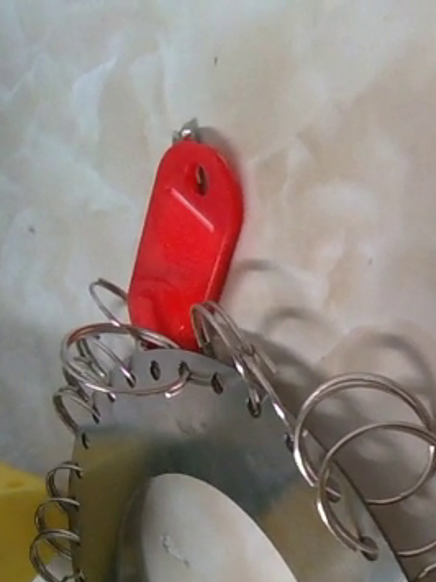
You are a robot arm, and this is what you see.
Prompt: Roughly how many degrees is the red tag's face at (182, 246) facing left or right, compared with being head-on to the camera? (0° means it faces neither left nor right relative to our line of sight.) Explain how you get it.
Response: Normal (right, down, forward): (-0.79, 0.12, -0.60)
Result: left by 55 deg

